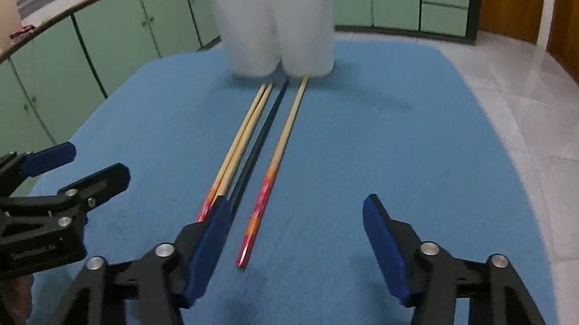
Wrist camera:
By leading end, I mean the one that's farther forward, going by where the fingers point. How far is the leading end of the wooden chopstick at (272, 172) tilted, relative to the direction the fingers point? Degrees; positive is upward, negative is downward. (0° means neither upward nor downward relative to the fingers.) 26
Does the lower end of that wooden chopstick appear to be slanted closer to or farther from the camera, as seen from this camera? closer
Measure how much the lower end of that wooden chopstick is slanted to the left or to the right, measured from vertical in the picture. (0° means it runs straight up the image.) left by 19°
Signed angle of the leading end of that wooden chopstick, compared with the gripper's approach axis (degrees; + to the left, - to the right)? -13
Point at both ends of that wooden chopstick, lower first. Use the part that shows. (239, 268) and (306, 76)
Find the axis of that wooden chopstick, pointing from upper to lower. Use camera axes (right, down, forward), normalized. (-0.22, 0.72, -0.66)
